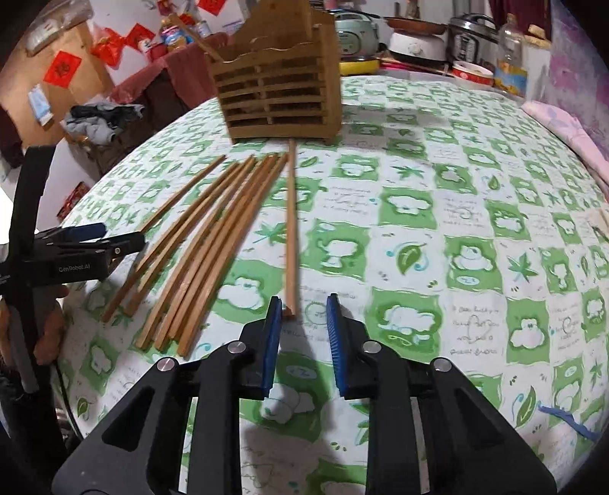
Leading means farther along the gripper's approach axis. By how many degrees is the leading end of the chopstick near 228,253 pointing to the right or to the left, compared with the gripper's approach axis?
right by 18°
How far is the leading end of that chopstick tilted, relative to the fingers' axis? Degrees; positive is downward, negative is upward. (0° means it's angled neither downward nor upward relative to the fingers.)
-37
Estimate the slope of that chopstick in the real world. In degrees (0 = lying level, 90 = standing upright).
1°
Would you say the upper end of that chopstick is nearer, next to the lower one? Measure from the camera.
no
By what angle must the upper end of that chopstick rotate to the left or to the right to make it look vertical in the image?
turn it left by 28°
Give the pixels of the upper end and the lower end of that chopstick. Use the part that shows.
286,154 and 179,355
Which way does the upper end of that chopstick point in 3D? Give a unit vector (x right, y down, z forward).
[0.26, -0.77, 0.58]
